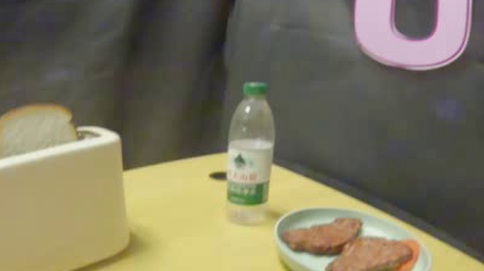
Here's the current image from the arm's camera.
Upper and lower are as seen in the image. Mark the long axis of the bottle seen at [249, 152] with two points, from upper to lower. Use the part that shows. [254, 82] and [246, 224]
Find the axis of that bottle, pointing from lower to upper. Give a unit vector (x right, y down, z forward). x=0.03, y=-0.99, z=-0.10
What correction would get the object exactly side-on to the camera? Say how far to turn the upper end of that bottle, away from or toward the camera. turn it 9 deg away from the camera
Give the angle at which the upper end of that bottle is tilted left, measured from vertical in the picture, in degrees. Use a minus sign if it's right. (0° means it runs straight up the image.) -3
